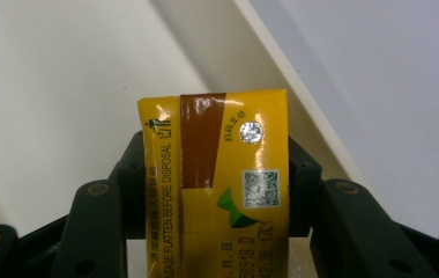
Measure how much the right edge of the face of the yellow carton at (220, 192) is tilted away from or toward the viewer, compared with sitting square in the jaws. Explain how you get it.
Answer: Normal (right, down, forward): (0.07, 0.05, -1.00)
Line between the fingertips: (0.99, 0.01, 0.11)
Result: 2 degrees toward.
